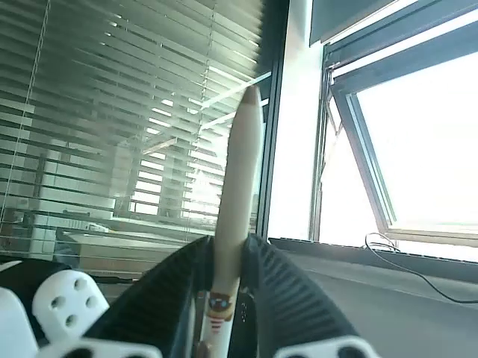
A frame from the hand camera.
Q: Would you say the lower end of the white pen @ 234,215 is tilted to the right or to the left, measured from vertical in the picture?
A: left
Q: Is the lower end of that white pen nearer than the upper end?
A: nope
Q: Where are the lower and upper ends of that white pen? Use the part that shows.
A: 212,357 and 254,86
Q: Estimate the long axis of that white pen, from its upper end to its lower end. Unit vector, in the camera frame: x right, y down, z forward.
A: x=-0.15, y=0.98, z=0.16
